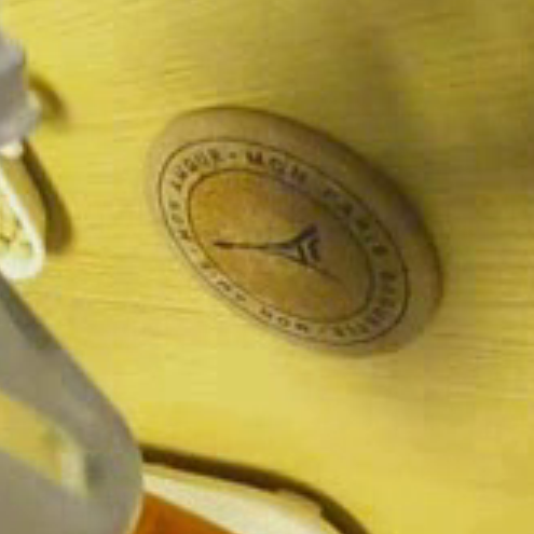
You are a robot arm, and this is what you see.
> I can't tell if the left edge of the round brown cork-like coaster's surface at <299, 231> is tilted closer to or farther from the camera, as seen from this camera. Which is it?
farther from the camera
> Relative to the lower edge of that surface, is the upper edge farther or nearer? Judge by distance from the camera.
nearer
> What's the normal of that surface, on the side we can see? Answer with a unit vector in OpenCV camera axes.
(-0.57, 0.64, -0.52)
